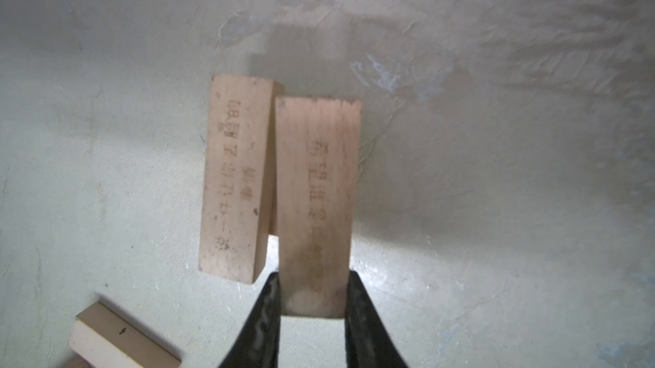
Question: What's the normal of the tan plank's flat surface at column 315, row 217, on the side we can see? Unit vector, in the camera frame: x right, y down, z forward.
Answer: x=-0.01, y=0.24, z=-0.97

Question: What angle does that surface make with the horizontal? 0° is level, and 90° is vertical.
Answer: 7 deg

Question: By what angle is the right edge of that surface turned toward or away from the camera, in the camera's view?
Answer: 4 deg toward

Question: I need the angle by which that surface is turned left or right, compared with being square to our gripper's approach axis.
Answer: 5 deg left

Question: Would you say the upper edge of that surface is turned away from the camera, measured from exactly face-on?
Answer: No

